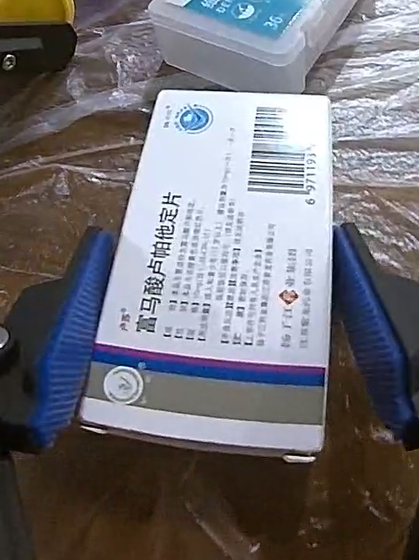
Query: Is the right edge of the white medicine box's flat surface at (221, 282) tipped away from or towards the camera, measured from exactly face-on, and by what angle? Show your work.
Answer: Normal (right, down, forward): (-0.08, -0.35, -0.93)
Result: Towards by 4°
